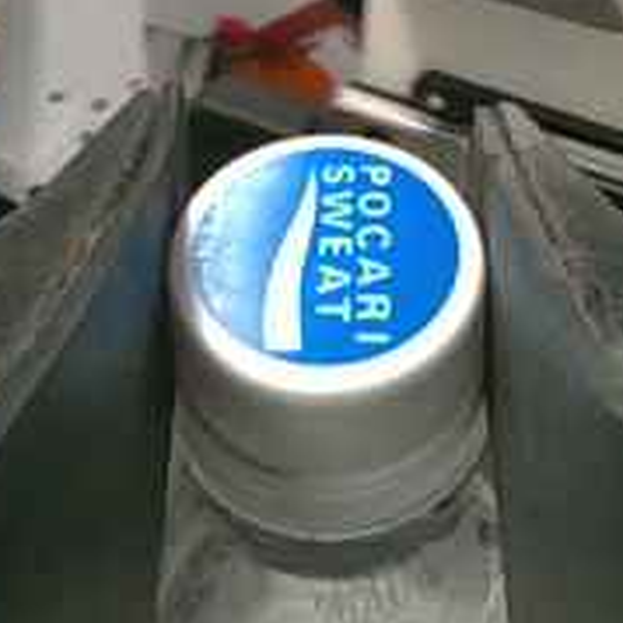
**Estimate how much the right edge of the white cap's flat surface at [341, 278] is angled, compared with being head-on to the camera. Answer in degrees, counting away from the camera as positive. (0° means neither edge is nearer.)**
2

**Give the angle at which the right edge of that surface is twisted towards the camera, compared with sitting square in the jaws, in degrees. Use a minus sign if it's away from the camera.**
-2

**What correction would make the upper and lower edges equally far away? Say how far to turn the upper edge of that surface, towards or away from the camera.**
turn it 37° towards the camera

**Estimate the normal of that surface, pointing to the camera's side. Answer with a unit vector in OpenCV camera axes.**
x=0.02, y=-0.58, z=-0.81

